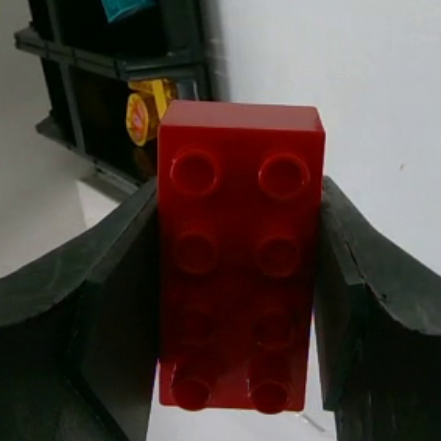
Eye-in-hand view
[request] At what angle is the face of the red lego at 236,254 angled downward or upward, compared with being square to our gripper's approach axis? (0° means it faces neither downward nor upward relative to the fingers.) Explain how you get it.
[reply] Normal (right, down, forward): (-0.07, 0.42, -0.91)
Fingers: (0.05, -0.87, 0.50)
Result: 35 degrees up
